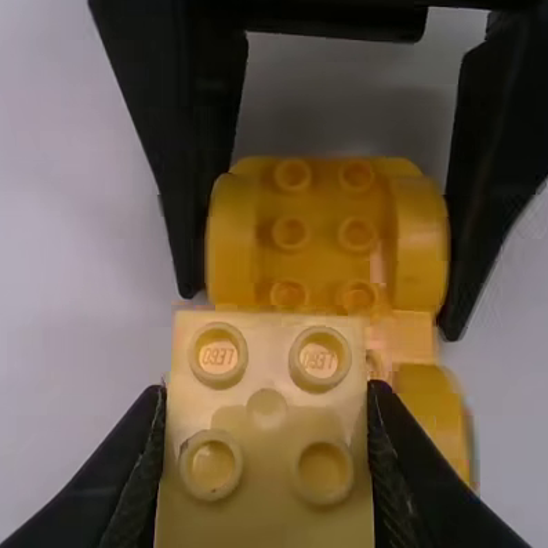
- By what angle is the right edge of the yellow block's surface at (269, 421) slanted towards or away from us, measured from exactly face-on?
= 0 degrees
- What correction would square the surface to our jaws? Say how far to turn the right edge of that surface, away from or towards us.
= turn it away from us by 2 degrees
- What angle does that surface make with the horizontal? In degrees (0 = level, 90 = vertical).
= 3 degrees
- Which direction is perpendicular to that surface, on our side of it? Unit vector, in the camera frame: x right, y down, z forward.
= x=0.01, y=-0.27, z=-0.96
